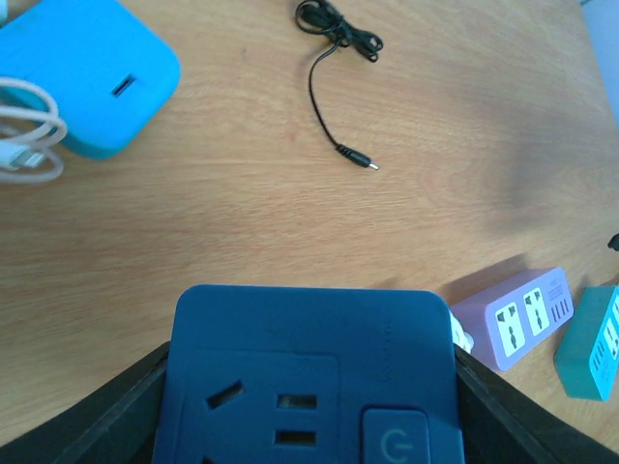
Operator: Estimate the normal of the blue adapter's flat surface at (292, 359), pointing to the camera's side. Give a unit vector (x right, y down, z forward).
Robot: (-0.03, -0.37, -0.93)
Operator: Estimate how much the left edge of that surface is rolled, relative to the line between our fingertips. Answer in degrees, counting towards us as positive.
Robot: -2
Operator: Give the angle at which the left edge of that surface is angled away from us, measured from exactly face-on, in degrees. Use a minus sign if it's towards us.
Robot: 4
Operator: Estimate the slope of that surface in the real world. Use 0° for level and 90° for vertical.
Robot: 39°.
